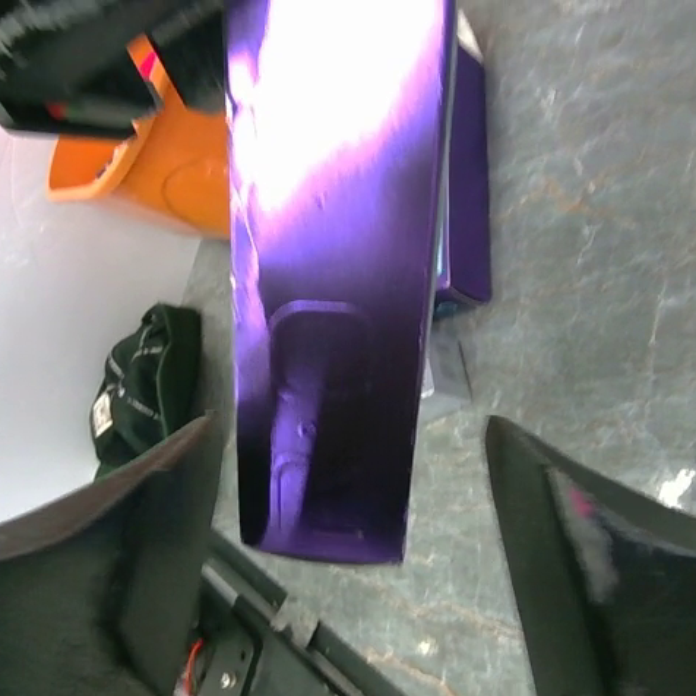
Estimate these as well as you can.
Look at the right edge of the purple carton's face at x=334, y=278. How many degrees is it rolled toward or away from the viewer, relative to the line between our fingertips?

5 deg toward.

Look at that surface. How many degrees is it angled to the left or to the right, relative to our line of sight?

8 deg left.

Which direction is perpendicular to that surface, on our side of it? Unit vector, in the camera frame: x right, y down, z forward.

[-0.11, 0.25, -0.96]

